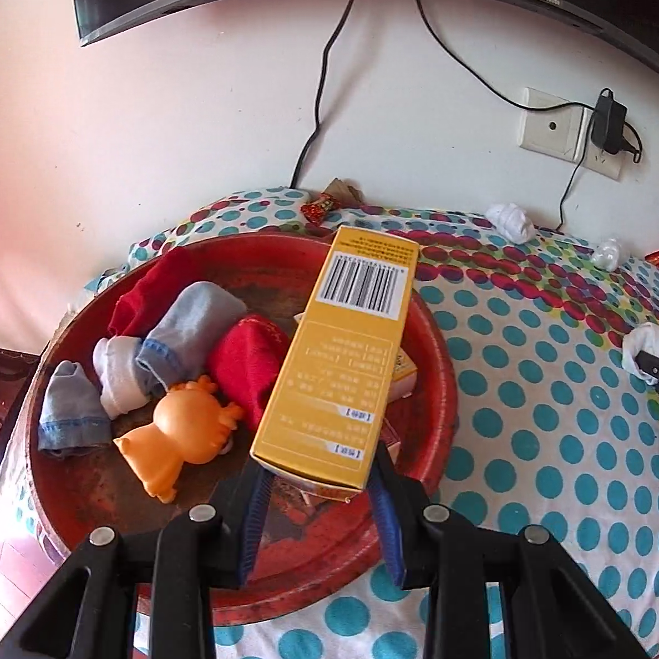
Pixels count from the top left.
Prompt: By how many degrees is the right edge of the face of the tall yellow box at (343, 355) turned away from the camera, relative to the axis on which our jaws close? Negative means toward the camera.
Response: -1

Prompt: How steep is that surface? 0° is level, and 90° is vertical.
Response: 13 degrees

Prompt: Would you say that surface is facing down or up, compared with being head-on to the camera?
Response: Up

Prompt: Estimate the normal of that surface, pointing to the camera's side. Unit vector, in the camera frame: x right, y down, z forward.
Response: [0.04, -0.51, -0.86]

